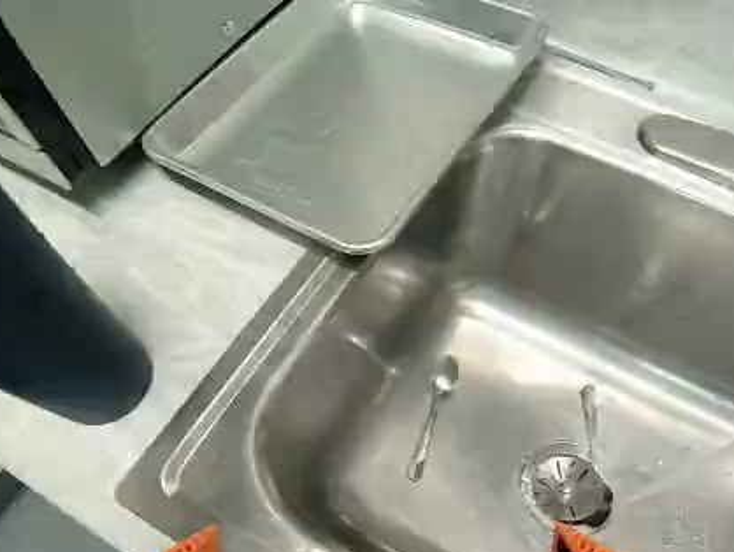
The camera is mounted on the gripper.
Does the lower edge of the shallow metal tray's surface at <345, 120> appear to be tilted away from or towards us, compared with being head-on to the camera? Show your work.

Normal (right, down, forward): (-0.05, -0.65, -0.76)
Result: Towards us

